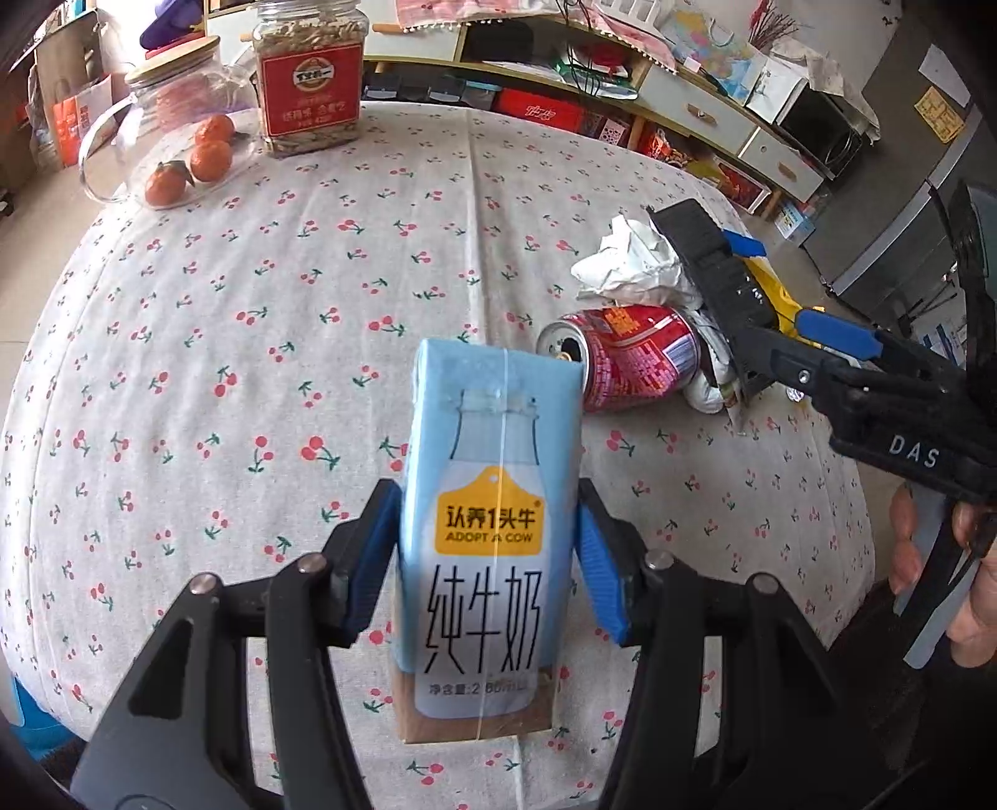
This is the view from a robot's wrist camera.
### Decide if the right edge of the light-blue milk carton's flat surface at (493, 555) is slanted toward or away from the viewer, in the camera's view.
Away from the viewer

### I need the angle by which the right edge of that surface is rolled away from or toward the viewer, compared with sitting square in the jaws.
11 degrees away from the viewer

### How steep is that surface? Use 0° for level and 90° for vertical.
12 degrees

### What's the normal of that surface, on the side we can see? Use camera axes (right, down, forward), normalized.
(0.25, -0.21, -0.95)

